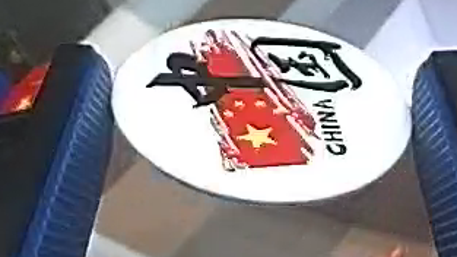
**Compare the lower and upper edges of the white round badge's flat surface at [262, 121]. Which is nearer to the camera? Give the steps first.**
Normal (right, down, forward): (0.09, -0.74, -0.67)
Result: Lower.

